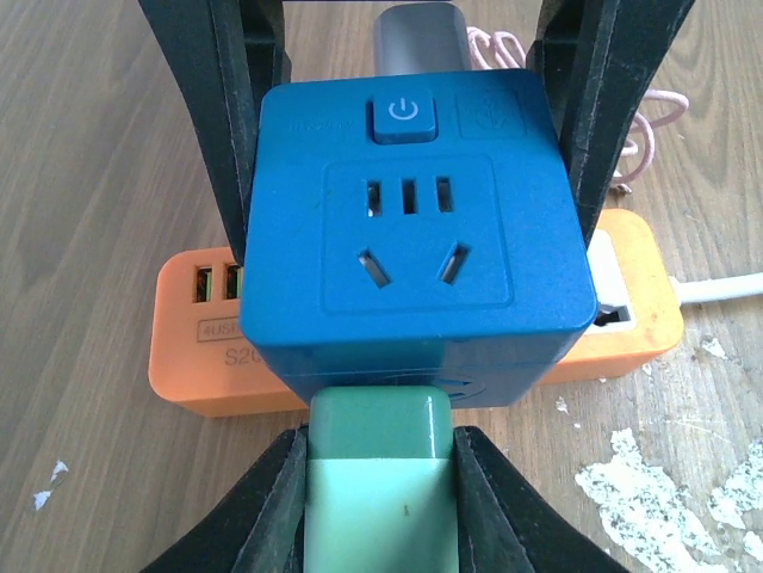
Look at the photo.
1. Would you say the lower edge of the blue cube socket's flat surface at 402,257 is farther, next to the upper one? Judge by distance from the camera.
No.
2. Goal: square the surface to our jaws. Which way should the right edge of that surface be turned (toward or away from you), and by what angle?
Turn it 3° away from me.
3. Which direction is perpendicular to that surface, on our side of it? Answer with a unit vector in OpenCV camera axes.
x=-0.06, y=-0.43, z=-0.90
